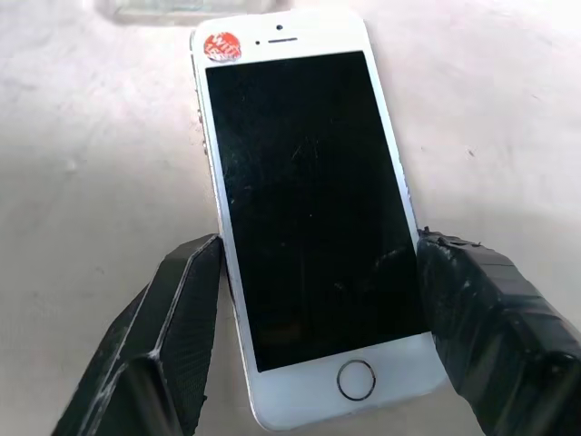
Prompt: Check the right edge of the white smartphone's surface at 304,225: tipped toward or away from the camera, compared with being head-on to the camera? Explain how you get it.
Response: Normal (right, down, forward): x=0.12, y=-0.22, z=-0.97
Result: Away.

